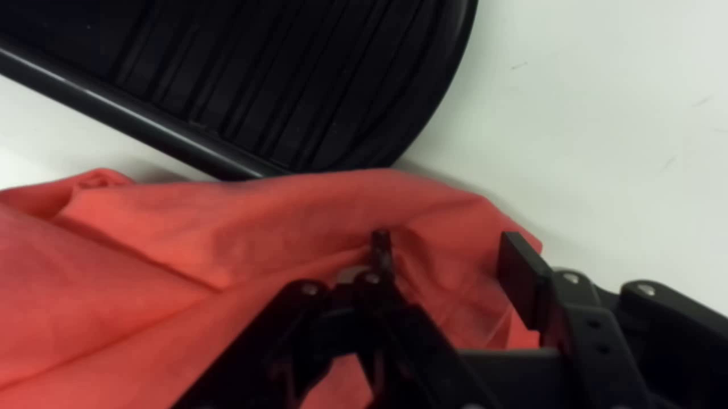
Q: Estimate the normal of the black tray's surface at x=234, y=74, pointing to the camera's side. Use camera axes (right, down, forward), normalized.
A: (0.05, -0.06, -1.00)
